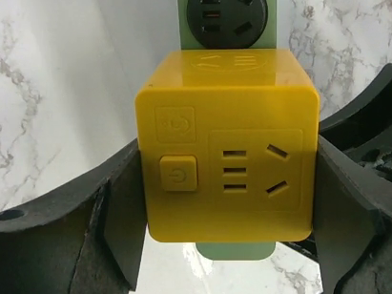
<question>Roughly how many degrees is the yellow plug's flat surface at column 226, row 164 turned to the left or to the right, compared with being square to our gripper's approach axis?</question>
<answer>Right by 1°</answer>
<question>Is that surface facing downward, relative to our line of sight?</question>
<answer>Yes</answer>
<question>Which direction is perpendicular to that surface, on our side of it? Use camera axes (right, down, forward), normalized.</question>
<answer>(-0.08, 0.35, -0.93)</answer>
